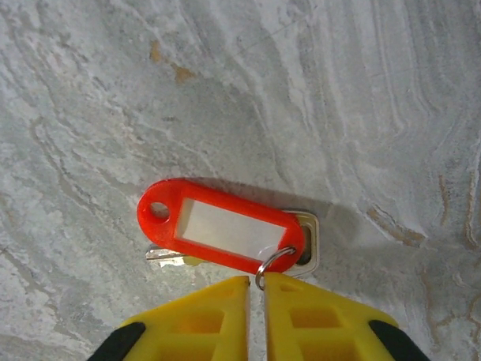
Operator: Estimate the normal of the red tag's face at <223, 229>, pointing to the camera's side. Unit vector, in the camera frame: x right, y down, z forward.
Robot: x=0.01, y=0.39, z=-0.92
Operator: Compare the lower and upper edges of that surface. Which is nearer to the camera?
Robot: upper
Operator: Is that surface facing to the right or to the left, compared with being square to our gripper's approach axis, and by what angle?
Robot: 3° right
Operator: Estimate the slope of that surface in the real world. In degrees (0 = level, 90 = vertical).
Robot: 4°
